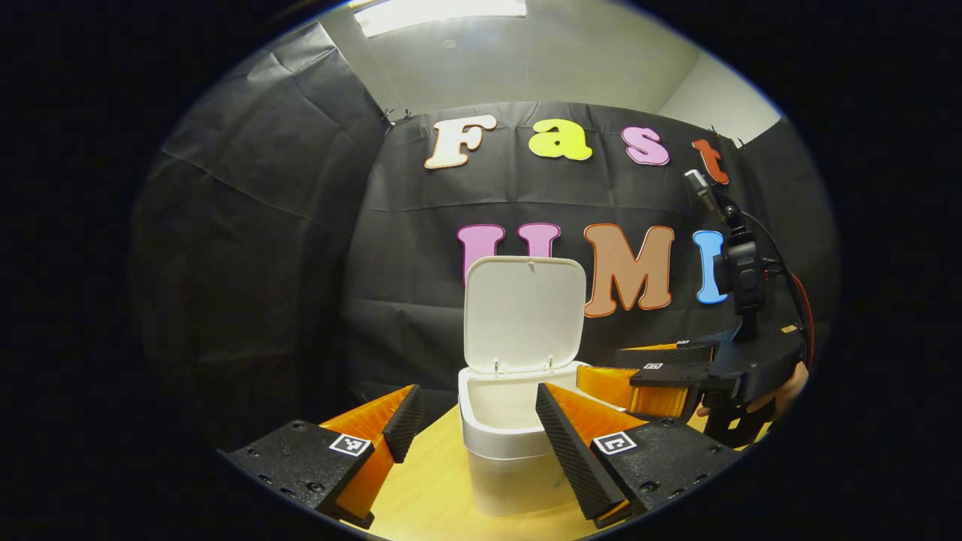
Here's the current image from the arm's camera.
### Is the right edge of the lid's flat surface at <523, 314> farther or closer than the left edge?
Farther

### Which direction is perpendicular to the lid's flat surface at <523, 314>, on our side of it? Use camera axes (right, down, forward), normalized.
[0.17, 0.02, -0.99]

